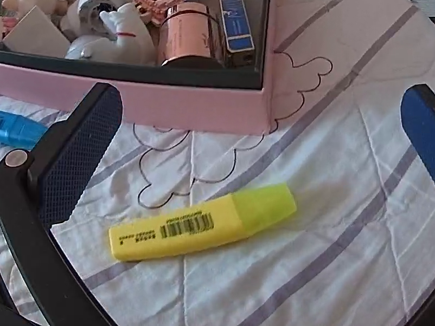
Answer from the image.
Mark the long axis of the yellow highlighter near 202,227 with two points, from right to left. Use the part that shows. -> 294,196 and 108,247
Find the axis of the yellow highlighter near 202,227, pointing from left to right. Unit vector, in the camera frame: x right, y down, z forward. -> [0.93, -0.34, -0.11]
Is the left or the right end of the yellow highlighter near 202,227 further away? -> the left end
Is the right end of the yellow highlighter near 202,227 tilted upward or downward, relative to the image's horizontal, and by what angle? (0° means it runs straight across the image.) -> 15 deg upward
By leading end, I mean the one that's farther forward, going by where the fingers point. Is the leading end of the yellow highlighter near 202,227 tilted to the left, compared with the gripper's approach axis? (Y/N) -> N
